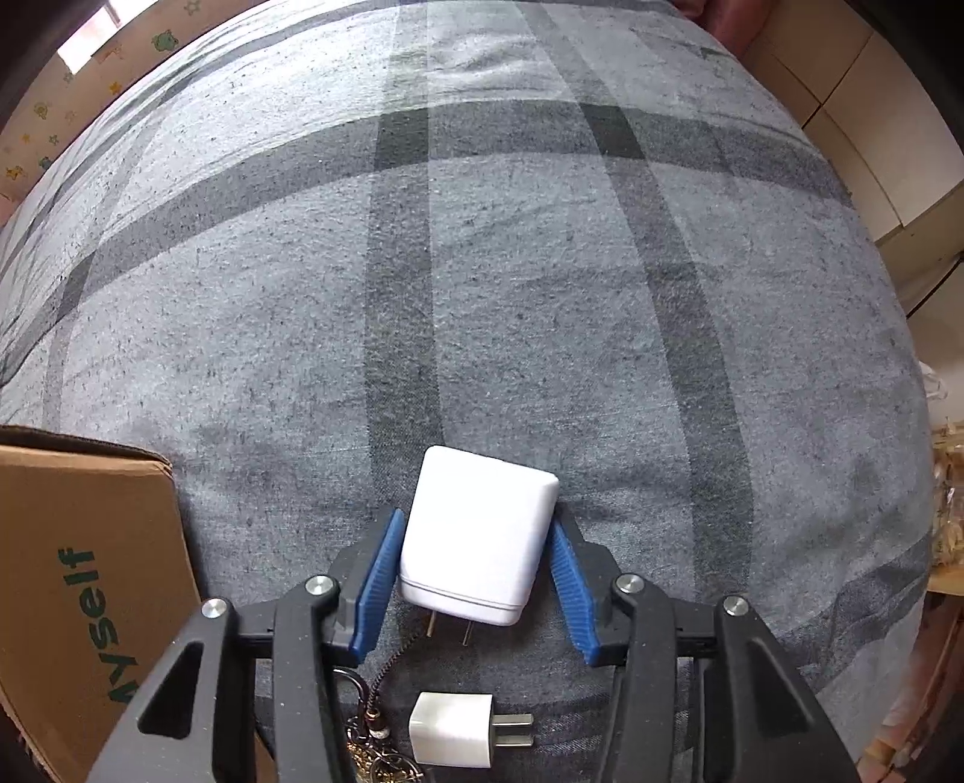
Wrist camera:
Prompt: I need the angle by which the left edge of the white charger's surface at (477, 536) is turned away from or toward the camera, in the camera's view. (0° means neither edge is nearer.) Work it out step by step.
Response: Normal (right, down, forward): [-0.06, -0.24, -0.97]
Result: 4 degrees away

